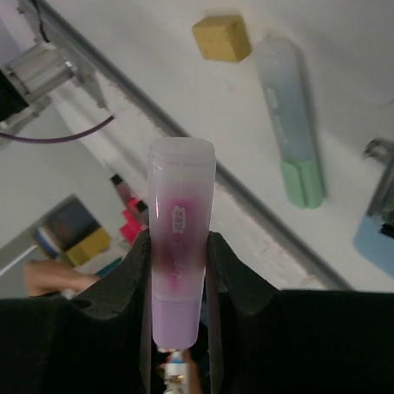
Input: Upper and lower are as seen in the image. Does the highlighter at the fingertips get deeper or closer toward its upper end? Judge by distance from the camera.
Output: closer
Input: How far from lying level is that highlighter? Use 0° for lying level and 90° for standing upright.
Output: 27 deg
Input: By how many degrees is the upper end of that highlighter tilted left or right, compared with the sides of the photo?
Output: right by 2 deg
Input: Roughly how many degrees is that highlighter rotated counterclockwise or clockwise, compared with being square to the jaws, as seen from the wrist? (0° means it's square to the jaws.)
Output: clockwise by 2 deg
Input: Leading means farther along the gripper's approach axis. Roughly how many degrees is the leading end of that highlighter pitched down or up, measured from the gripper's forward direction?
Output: up by 72 deg
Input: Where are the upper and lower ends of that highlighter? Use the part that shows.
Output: (x=182, y=137) and (x=176, y=348)
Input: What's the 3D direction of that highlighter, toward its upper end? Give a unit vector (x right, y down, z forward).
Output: [0.05, -0.85, -0.52]
